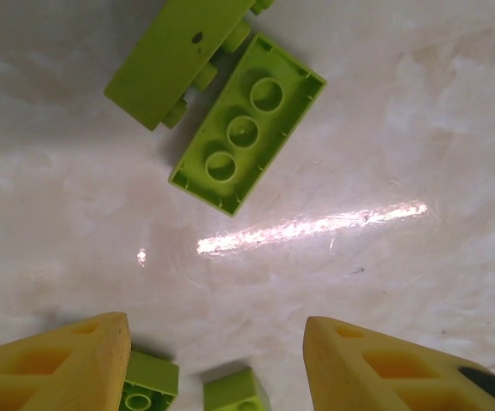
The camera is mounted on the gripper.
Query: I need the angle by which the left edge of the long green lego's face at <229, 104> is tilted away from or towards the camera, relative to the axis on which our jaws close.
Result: Away by 1°
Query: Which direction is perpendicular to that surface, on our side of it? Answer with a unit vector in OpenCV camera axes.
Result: x=0.07, y=0.37, z=-0.93
